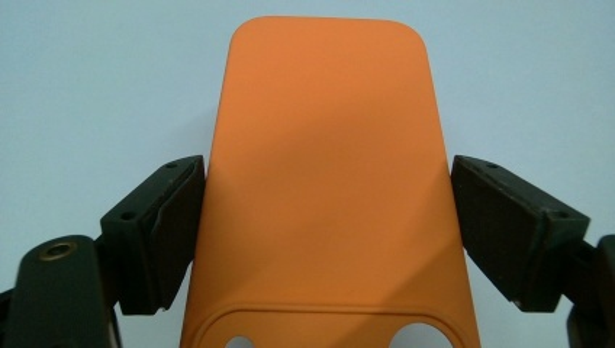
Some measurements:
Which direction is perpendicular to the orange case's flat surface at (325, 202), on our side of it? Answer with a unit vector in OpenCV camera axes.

[0.03, -0.40, -0.91]

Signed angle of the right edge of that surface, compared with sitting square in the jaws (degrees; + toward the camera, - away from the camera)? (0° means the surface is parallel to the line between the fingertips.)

-2

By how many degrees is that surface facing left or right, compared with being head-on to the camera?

5 degrees right

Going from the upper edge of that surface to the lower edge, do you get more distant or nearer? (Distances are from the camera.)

Nearer

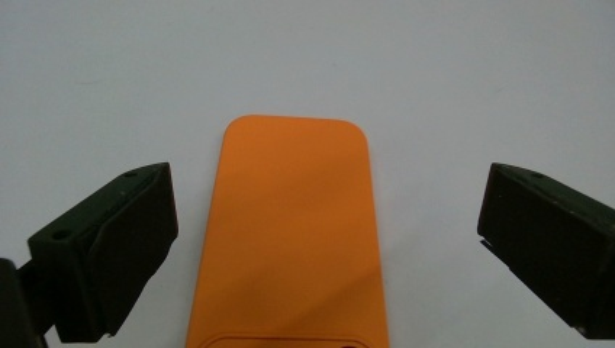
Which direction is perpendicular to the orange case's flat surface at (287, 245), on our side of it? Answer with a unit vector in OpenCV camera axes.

[0.08, -0.51, -0.86]

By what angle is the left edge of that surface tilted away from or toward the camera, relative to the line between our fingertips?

4 degrees toward

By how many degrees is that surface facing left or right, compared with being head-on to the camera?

1 degree right

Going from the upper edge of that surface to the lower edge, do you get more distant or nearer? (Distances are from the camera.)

Nearer

